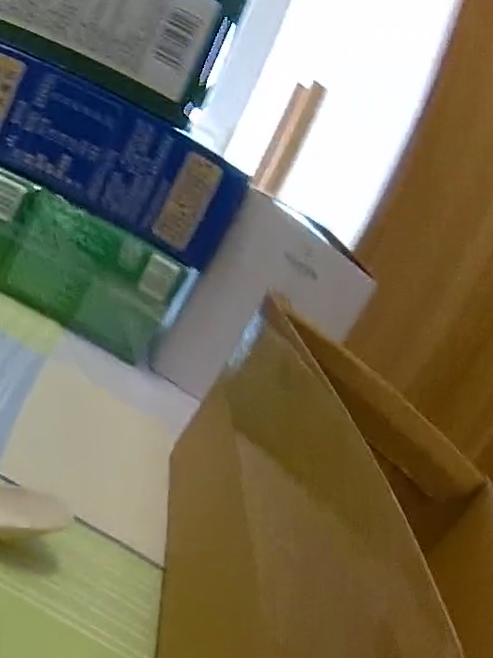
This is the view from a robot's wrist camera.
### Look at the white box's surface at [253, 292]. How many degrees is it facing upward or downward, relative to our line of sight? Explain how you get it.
Normal (right, down, forward): x=0.18, y=0.29, z=-0.94
Result: 14 degrees down.

